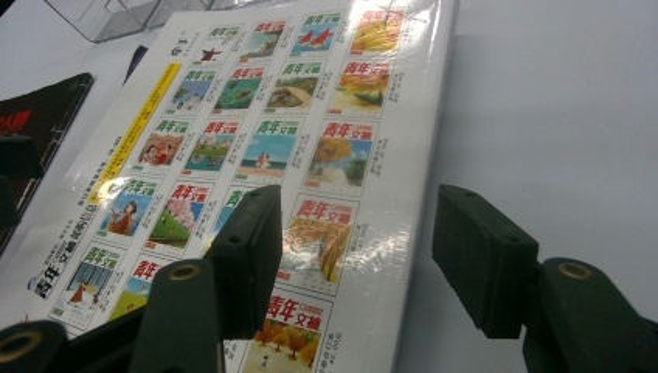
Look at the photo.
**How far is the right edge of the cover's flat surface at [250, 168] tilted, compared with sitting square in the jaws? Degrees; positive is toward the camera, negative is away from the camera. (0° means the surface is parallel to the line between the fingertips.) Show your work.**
Normal (right, down, forward): (-0.30, -0.47, -0.83)
Line between the fingertips: (1.00, 0.01, 0.01)
Result: 18

